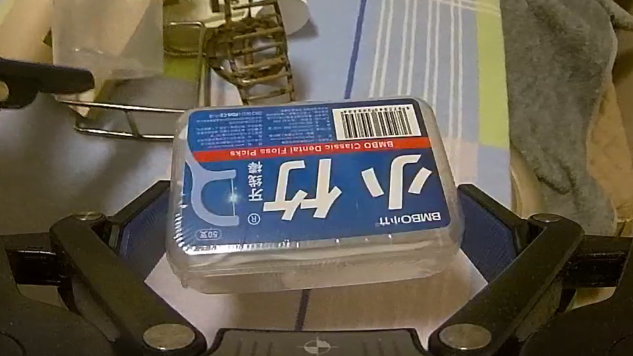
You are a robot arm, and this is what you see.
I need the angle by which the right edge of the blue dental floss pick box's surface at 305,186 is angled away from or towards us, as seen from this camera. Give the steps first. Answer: Normal (right, down, forward): x=0.02, y=-0.49, z=-0.87
Result: 0 degrees
